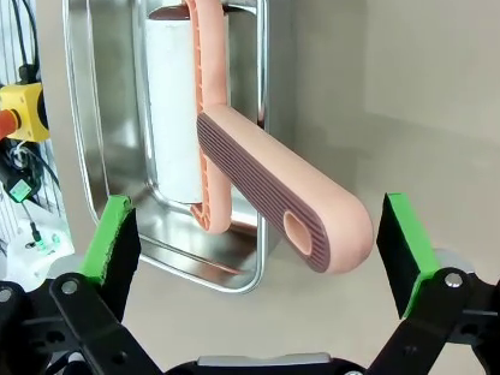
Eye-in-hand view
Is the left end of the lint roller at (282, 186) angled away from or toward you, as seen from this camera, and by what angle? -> Away by 51°
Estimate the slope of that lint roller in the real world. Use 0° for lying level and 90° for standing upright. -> 36°
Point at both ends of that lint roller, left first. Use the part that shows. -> (203, 109) and (362, 262)
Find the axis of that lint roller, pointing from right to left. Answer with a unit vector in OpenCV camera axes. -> (-0.43, -0.48, 0.77)
